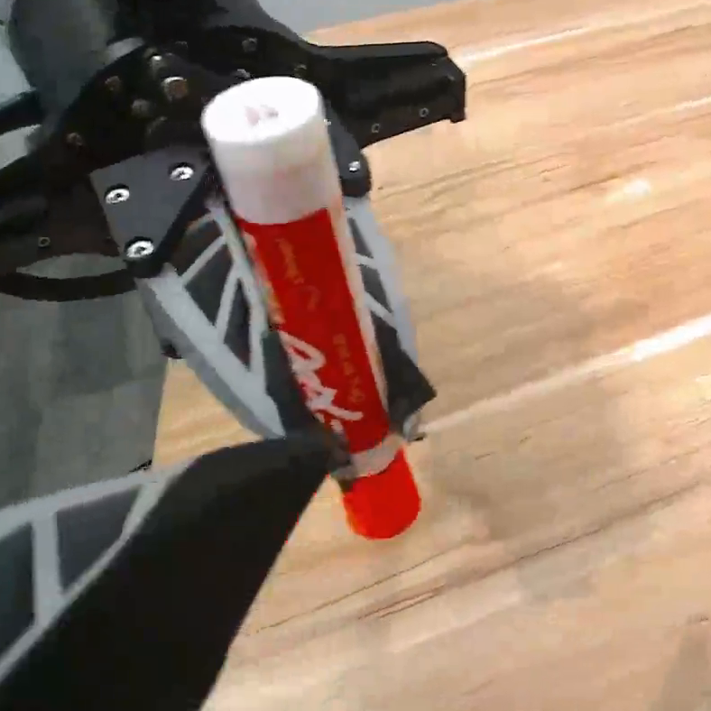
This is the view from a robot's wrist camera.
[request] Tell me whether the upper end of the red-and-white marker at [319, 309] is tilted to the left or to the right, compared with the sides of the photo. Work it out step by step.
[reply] Ends: upper [245, 81]; lower [396, 534]
Result: to the left
